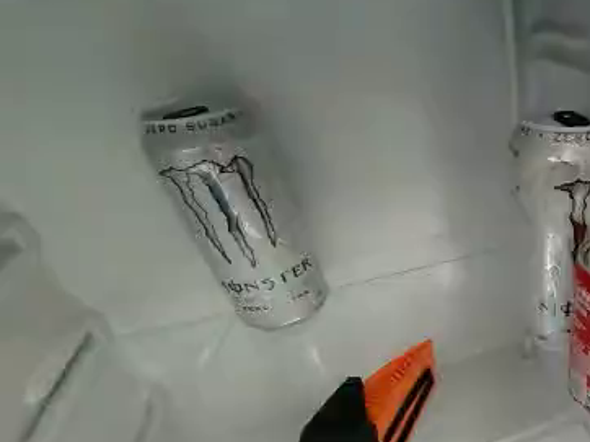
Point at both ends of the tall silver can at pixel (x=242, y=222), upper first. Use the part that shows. (x=182, y=102) and (x=295, y=322)
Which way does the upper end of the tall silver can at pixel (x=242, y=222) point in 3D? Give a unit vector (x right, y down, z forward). [-0.31, -0.88, -0.37]
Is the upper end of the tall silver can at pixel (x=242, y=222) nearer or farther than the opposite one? nearer
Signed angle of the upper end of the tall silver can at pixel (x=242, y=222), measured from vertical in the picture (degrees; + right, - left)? -27
